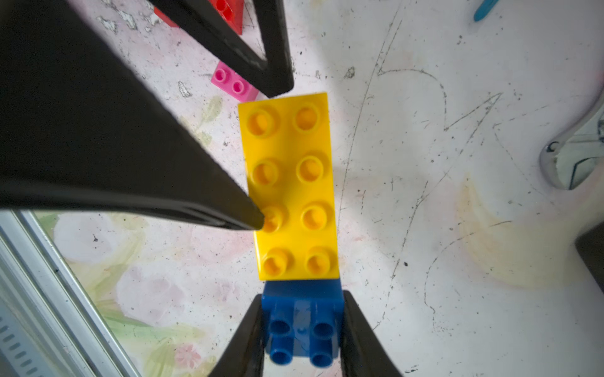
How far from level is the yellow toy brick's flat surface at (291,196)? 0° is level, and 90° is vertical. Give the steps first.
Normal (right, down, forward): [-0.04, 0.18, -0.98]
Up: [-0.05, 0.17, -0.98]
Result: 1°.
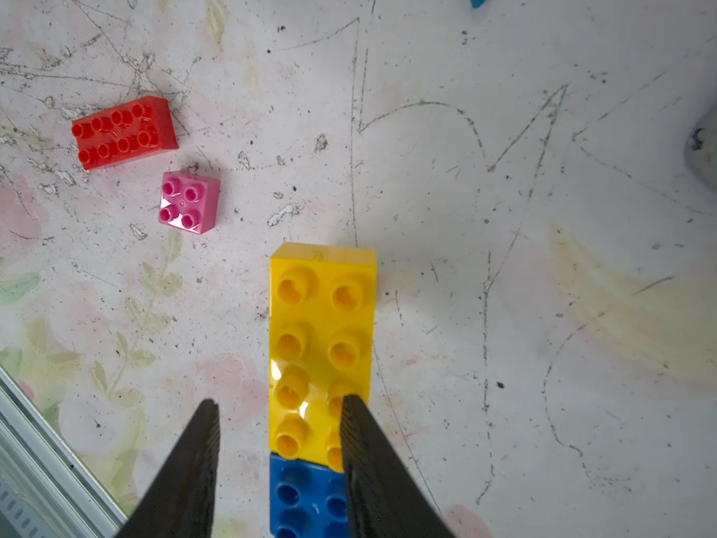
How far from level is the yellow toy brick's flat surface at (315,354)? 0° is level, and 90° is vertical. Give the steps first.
Normal (right, down, forward): [0.00, 0.29, -0.96]
Up: [-0.05, 0.30, -0.95]
Result: 3°.
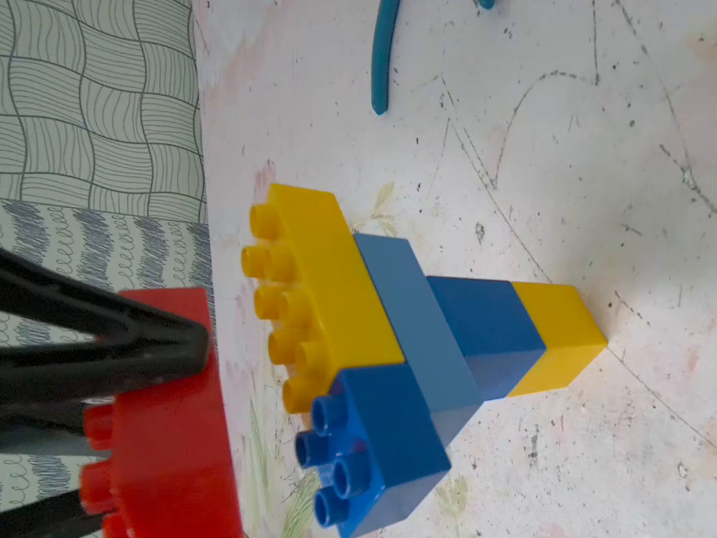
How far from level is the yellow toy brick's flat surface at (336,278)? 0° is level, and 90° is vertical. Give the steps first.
Normal (right, down, forward): [0.26, -0.69, -0.67]
Up: [-0.90, -0.03, -0.43]
Result: 86°.
